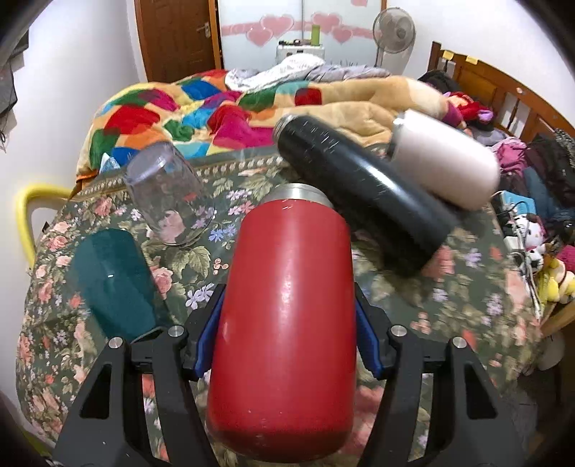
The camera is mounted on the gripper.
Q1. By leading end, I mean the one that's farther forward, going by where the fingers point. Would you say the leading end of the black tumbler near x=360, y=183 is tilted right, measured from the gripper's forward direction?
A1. No

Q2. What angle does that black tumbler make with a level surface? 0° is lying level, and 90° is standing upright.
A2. 2°

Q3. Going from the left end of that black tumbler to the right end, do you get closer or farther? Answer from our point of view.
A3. Closer

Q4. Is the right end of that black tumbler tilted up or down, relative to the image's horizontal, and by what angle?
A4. Down by 40°

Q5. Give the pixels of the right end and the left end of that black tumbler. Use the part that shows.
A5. x=434, y=253 and x=277, y=123

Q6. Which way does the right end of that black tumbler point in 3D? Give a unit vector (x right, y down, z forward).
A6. [0.58, 0.68, -0.45]

